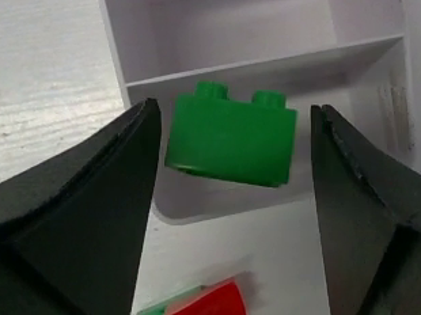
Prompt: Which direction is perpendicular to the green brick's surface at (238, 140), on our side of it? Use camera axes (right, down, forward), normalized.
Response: x=-0.19, y=0.04, z=-0.98

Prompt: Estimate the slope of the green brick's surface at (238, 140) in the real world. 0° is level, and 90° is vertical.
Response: 8 degrees

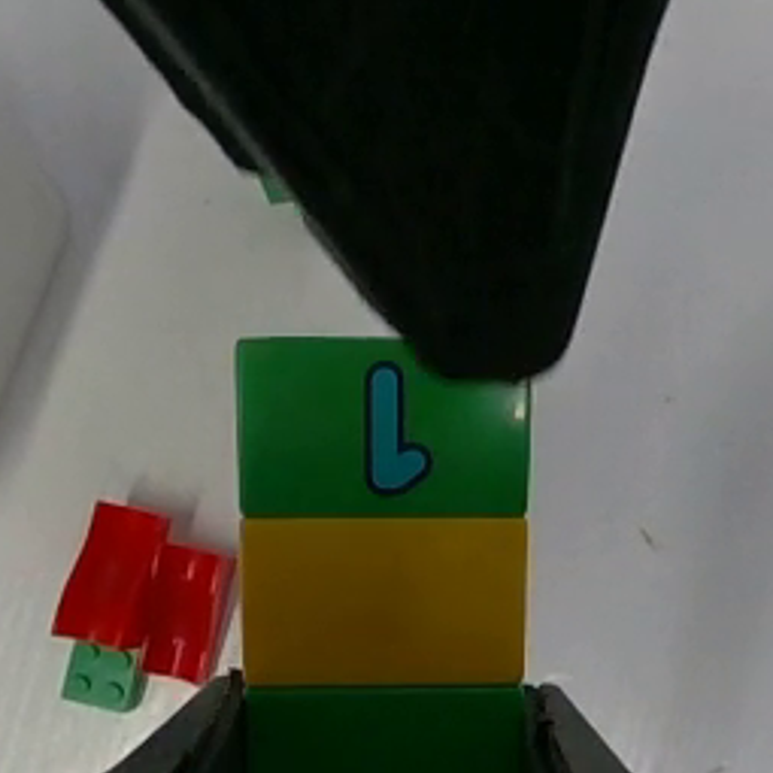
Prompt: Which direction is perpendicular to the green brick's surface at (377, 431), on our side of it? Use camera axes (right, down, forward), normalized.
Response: x=0.02, y=0.03, z=-1.00

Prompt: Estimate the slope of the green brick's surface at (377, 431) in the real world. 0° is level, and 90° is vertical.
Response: 12 degrees

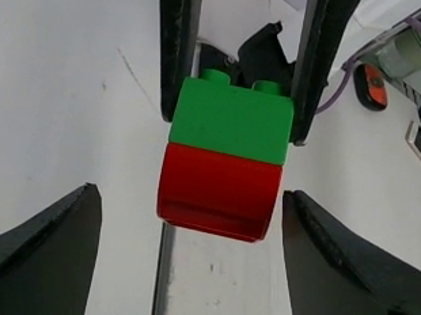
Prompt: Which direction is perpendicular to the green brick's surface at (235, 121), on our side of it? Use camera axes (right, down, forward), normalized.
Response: x=0.01, y=-0.17, z=-0.98

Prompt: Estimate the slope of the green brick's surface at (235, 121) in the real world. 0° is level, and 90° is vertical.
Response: 43 degrees

